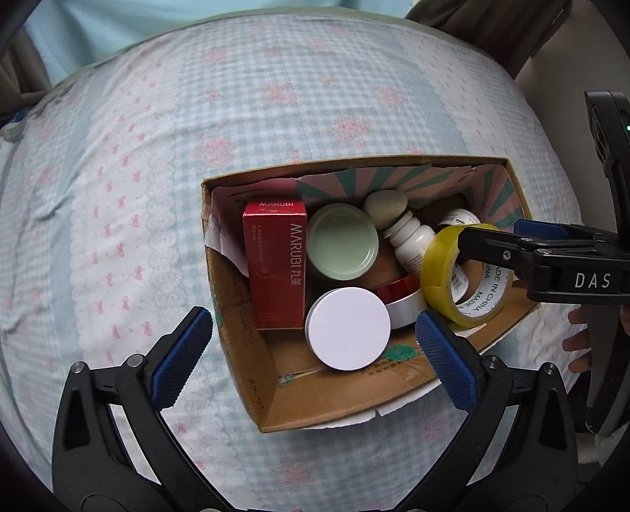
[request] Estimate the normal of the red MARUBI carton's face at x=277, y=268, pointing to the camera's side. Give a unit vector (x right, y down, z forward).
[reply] x=0.12, y=0.49, z=-0.87
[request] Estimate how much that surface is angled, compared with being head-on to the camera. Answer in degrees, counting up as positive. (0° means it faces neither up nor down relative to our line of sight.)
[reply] -32
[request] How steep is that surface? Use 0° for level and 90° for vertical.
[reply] 38°
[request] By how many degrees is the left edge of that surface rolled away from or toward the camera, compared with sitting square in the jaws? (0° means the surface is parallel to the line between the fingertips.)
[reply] Toward by 7°
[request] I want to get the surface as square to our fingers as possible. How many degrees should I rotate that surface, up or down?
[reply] Turn it up by 10°
